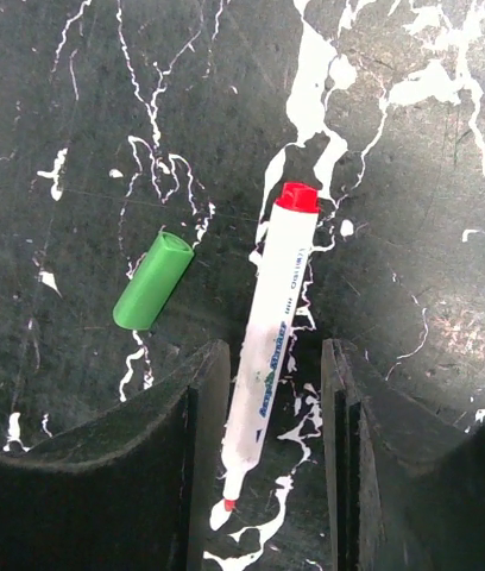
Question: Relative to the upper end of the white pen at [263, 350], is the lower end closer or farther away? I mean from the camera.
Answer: Farther away

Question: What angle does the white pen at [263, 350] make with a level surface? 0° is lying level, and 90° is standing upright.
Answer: 1°

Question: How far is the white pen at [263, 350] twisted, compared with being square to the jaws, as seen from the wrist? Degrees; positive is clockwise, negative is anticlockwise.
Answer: 15

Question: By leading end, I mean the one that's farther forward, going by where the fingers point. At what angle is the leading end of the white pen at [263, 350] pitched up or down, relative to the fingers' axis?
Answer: 57° up

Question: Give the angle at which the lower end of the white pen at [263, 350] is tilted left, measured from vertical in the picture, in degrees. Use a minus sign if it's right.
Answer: 12

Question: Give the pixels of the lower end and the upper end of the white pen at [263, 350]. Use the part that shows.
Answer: [223, 530] and [299, 183]

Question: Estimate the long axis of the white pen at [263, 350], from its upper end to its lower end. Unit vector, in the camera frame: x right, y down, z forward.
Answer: (-0.19, 0.94, 0.29)

